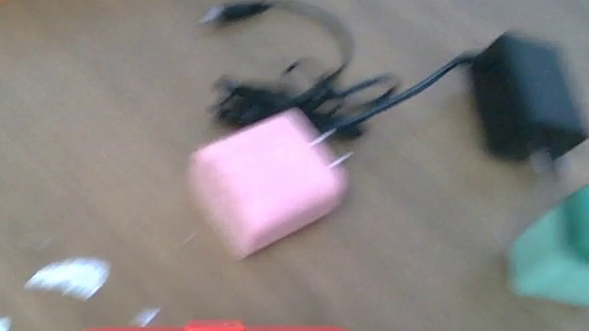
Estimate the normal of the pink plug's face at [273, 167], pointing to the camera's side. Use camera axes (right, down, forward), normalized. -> [0.25, -0.57, -0.78]
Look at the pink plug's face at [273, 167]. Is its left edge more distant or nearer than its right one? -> Nearer
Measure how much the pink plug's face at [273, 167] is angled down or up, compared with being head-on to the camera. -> Up by 35 deg
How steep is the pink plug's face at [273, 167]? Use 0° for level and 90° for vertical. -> 2 deg
